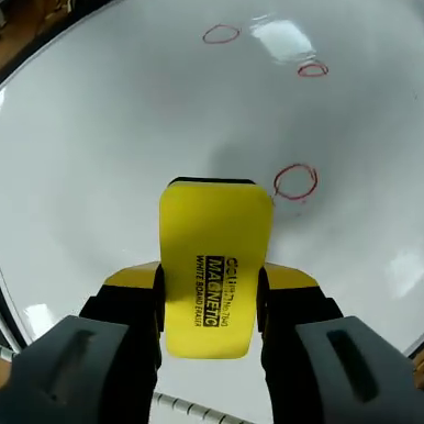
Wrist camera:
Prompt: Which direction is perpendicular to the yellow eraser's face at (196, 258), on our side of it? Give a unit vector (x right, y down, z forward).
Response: x=0.02, y=0.14, z=-0.99

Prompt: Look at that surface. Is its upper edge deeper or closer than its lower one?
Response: Closer

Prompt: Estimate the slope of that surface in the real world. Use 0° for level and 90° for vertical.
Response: 10°

